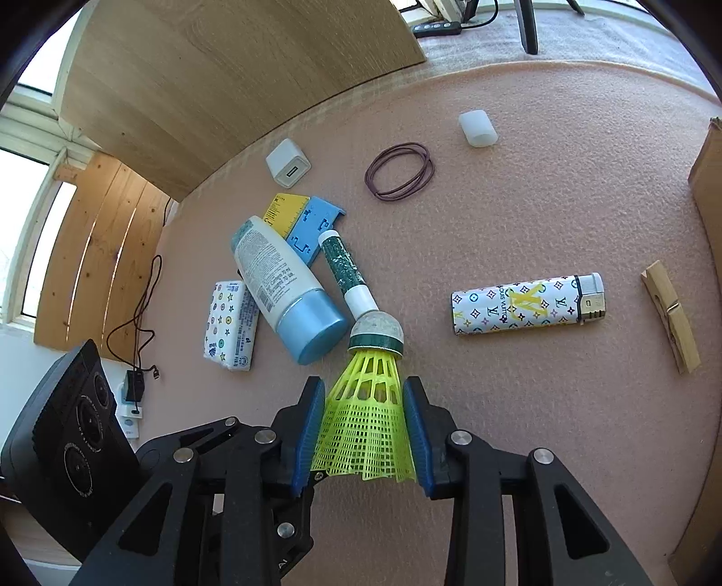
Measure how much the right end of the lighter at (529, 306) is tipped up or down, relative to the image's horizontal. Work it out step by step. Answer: Ends: right (605, 296); left (451, 315)
Result: 7 deg up
